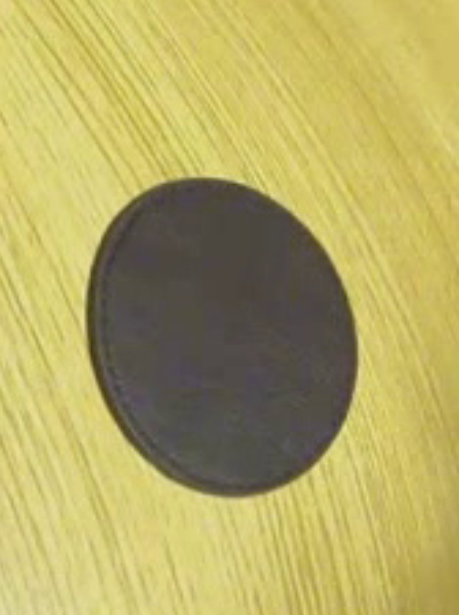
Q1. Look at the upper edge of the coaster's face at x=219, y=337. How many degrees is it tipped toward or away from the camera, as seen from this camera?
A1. 14 degrees away

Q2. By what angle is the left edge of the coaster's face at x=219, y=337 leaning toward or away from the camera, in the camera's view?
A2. 40 degrees toward

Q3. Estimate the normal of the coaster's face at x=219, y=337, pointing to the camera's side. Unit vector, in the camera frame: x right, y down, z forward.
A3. (0.63, -0.23, -0.74)

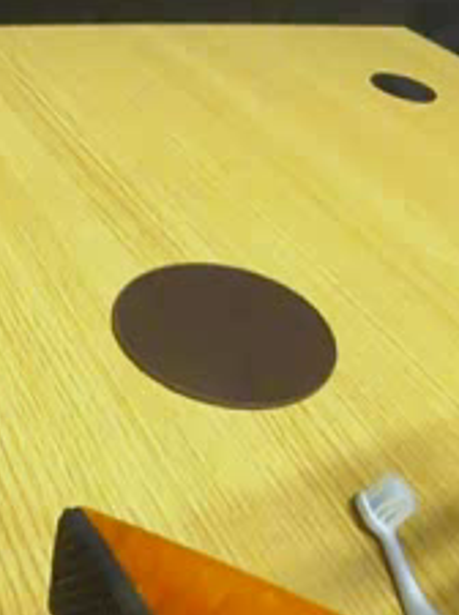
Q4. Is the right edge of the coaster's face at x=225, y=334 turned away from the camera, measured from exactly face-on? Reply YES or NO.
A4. YES

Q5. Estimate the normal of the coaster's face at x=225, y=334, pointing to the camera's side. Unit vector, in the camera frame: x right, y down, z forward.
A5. (0.27, -0.75, -0.61)

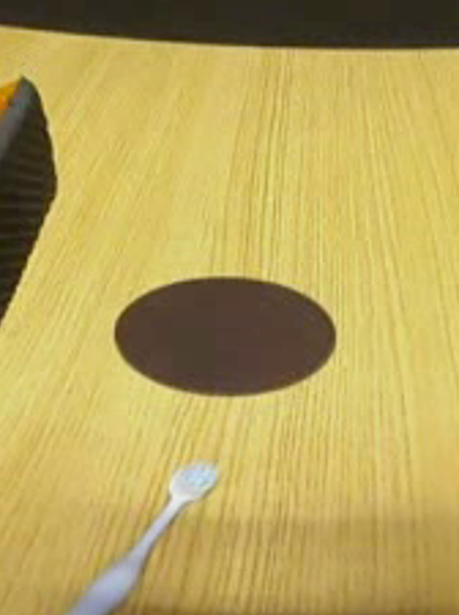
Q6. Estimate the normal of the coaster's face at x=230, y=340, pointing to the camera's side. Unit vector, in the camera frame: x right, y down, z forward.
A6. (-0.02, -0.67, -0.74)

